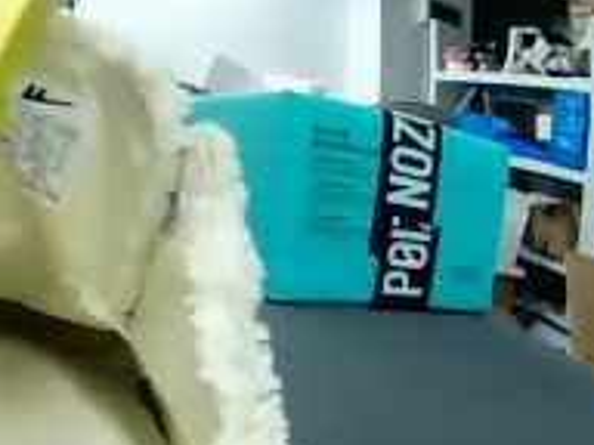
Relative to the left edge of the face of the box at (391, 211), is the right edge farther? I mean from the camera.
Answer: Yes.
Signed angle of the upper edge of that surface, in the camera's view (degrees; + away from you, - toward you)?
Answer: -11
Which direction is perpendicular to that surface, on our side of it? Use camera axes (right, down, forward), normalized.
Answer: (0.51, 0.15, -0.85)
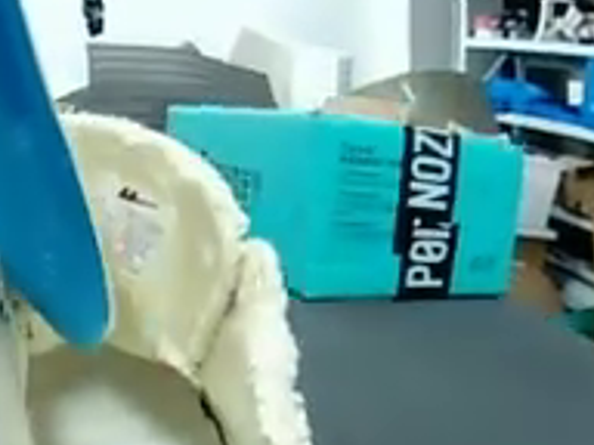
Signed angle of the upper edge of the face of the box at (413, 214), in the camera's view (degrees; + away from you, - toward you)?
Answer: -14
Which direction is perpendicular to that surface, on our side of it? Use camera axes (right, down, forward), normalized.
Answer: (0.47, 0.18, -0.86)
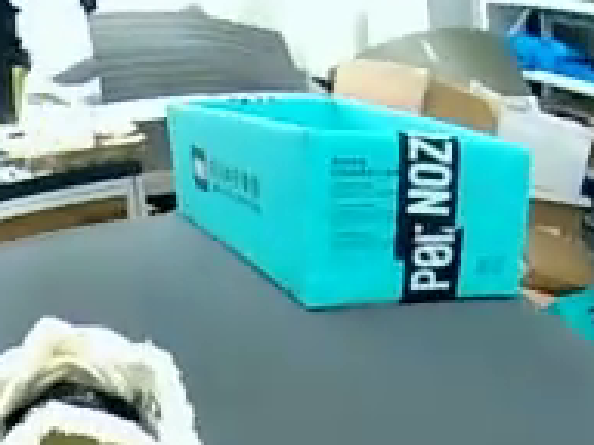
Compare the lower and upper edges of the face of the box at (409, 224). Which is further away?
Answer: Lower.
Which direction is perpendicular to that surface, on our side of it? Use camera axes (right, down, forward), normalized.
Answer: (0.44, 0.23, -0.87)
